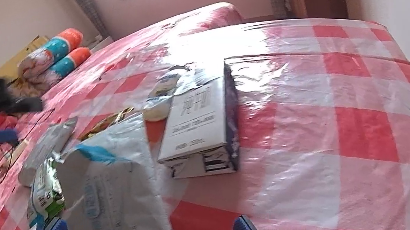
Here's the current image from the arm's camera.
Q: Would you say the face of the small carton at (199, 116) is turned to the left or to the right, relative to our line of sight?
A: Left.
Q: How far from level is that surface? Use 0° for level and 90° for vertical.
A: 8°.
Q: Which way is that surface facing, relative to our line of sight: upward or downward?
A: Up.
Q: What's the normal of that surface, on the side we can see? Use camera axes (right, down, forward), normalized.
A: [-0.45, -0.69, -0.56]
